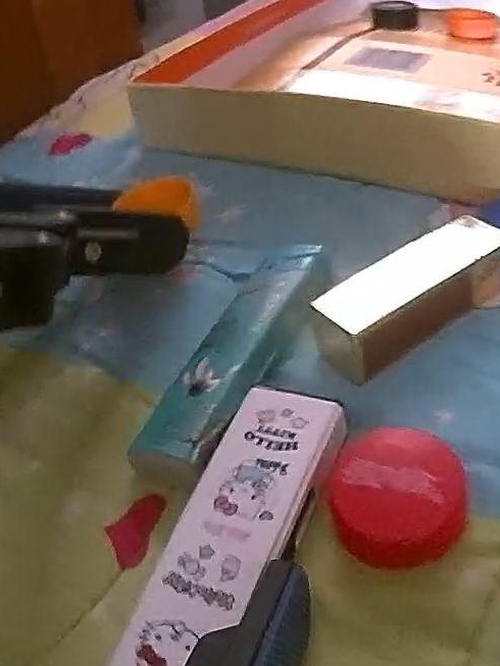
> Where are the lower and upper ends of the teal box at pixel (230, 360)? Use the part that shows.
(152, 483) and (314, 241)
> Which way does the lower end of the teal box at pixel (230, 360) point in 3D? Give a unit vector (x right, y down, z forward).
x=-0.46, y=0.67, z=-0.58
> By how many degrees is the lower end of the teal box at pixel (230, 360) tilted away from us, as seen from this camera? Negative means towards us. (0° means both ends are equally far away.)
-34
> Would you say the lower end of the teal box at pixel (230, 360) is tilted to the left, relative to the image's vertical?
yes
